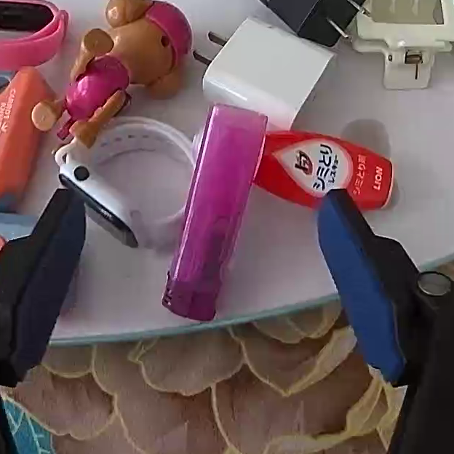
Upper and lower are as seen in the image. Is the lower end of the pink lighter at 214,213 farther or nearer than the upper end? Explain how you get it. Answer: Ends: lower 185,317; upper 241,108
Axis, upper to lower (right, down, forward): (-0.24, 0.90, 0.37)
Result: Farther
